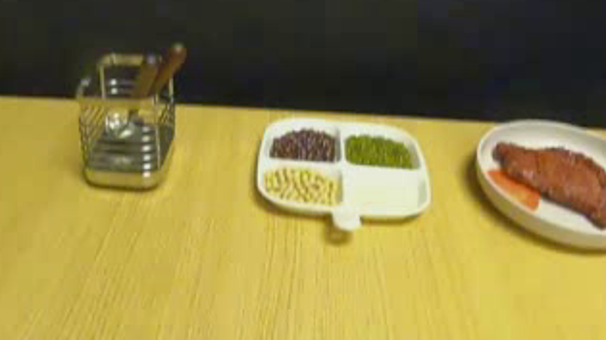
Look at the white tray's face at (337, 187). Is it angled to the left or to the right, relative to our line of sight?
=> To the right
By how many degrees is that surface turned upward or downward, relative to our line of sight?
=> 53° upward
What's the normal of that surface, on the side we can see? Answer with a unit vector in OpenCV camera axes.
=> [0.08, -0.81, -0.58]
